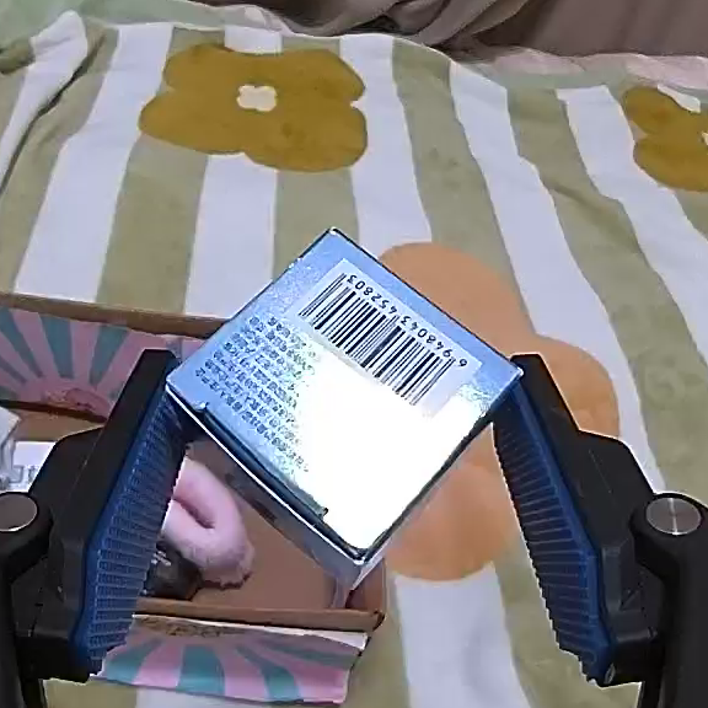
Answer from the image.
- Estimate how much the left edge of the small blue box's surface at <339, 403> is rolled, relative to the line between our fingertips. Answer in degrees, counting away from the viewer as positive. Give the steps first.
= Normal (right, down, forward): x=0.03, y=-0.38, z=-0.92
Line between the fingertips: x=1.00, y=0.00, z=0.03
Result: -1
